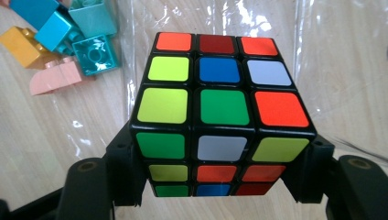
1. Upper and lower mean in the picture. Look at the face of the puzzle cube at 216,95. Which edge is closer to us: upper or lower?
The lower edge
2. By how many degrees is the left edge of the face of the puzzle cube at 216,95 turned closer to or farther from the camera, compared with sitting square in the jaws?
1 deg closer to the camera
